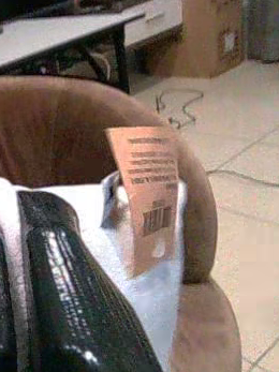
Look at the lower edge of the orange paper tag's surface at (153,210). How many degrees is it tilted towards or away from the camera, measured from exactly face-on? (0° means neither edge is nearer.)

1 deg towards.

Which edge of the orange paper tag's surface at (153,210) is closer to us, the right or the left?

Left.

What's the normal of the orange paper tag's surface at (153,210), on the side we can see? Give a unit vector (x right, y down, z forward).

[0.83, -0.05, -0.56]

